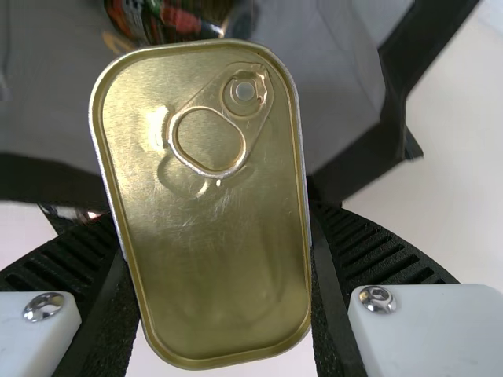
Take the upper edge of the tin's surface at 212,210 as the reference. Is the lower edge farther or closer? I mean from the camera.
farther
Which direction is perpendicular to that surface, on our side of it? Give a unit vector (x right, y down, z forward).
[0.11, 0.14, -0.98]
